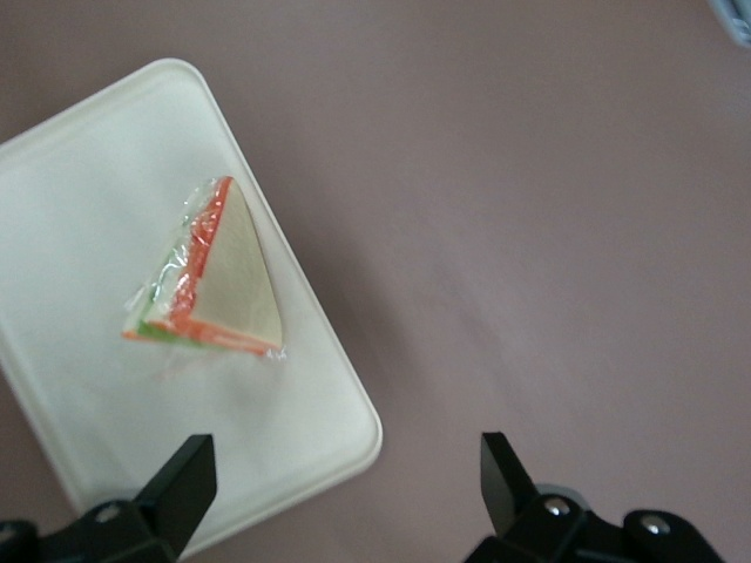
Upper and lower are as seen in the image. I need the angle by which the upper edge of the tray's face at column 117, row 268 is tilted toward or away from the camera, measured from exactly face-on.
0 deg
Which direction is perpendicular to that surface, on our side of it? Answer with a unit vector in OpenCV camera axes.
[-0.04, 0.02, -1.00]
